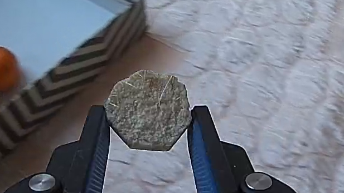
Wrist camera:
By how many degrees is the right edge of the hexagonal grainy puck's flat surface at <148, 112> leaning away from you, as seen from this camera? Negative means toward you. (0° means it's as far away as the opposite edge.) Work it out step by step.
Normal (right, down, forward): [-0.02, -0.19, -0.98]
Result: -5
